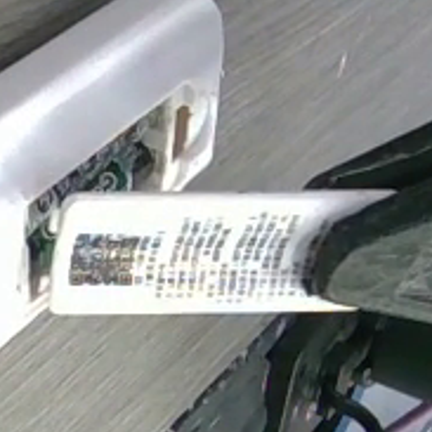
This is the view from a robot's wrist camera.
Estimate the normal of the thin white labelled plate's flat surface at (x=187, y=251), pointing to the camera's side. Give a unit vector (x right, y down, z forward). x=0.27, y=0.45, z=-0.85
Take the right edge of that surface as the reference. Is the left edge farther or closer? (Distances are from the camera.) closer
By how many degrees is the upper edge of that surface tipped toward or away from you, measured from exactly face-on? toward by 30°
